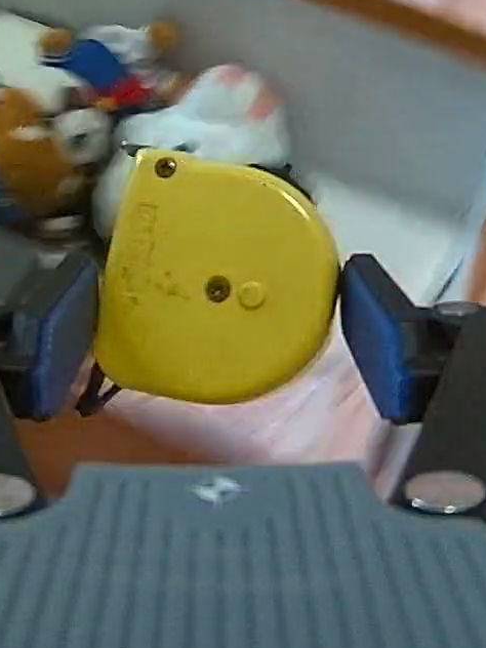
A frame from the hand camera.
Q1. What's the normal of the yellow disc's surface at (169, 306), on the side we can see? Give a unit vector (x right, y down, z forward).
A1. x=-0.04, y=0.04, z=-1.00

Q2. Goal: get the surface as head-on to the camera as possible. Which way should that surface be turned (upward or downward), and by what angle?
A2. Turn it up by 1°

